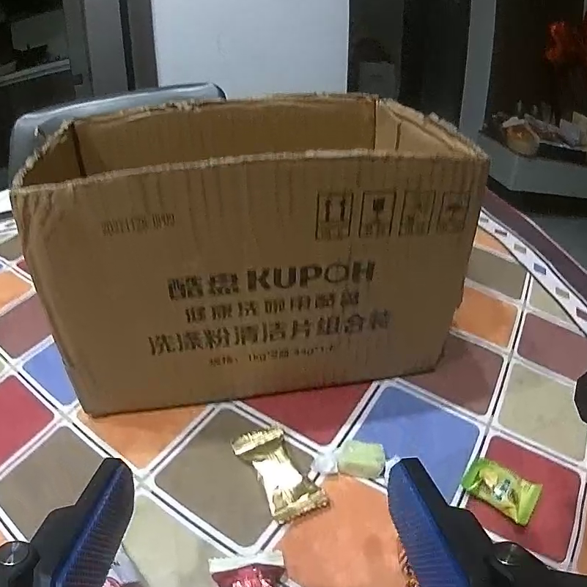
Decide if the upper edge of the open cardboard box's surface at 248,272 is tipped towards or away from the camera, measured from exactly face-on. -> towards
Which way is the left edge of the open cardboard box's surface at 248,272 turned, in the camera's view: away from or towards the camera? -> towards
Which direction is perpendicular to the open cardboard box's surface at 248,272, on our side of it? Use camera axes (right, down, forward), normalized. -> x=0.21, y=0.58, z=-0.78
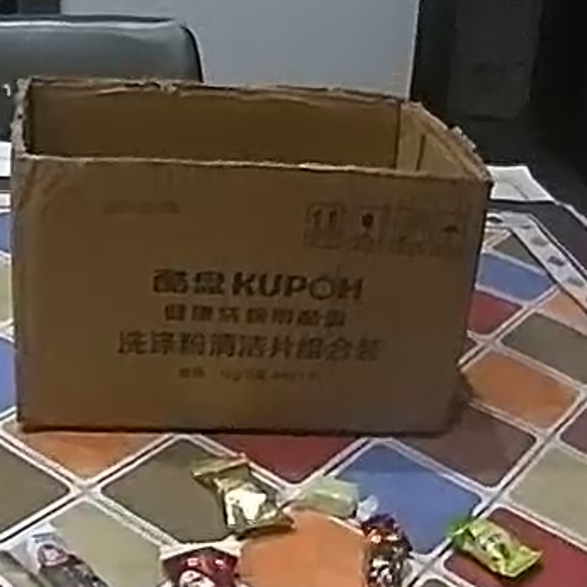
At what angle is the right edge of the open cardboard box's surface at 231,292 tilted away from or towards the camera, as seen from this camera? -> away by 7°
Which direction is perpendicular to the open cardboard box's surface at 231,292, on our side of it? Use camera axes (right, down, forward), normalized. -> x=0.16, y=0.46, z=-0.87
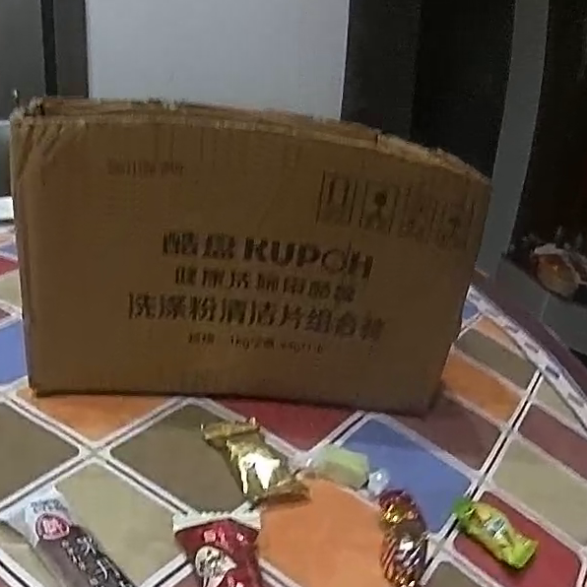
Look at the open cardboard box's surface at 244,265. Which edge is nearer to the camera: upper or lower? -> upper
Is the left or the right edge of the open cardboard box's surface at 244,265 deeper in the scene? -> right
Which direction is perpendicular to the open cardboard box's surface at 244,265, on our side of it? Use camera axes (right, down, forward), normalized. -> x=0.23, y=0.40, z=-0.89
